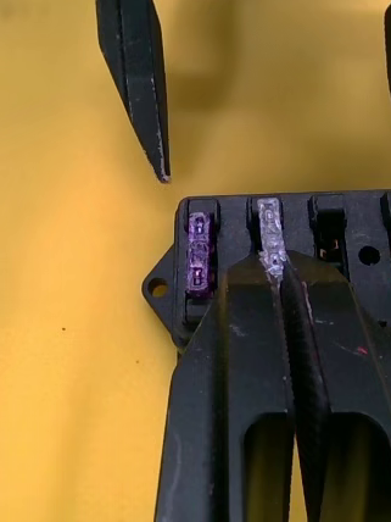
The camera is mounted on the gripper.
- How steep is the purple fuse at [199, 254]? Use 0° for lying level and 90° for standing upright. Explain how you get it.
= Ends: upper [200, 212]; lower [198, 297]
Axis, lower to upper (right, down, forward): x=0.02, y=-0.92, z=0.40
Up: x=-0.09, y=-0.34, z=-0.94
Result: 4 degrees
